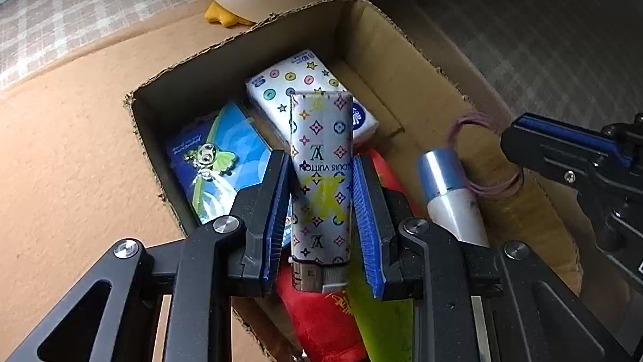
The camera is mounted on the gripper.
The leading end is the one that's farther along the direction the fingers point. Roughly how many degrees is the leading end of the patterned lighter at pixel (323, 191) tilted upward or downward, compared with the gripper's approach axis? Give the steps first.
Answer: Ends: upper (323, 89); lower (322, 292)
Axis, lower to upper (right, down, forward): (0.01, -0.97, -0.23)
Fingers: (-0.01, -0.56, 0.83)
Result: 70 deg upward.
